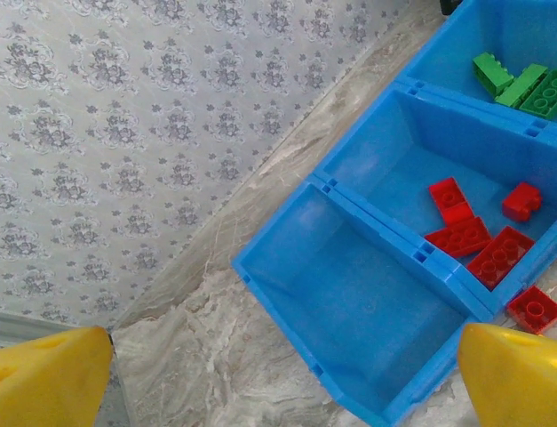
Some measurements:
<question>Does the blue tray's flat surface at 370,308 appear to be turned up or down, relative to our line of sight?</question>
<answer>up</answer>
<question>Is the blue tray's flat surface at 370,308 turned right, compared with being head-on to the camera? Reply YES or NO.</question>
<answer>NO</answer>
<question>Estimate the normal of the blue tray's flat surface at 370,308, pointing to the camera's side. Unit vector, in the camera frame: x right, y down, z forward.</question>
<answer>[-0.49, -0.42, -0.76]</answer>
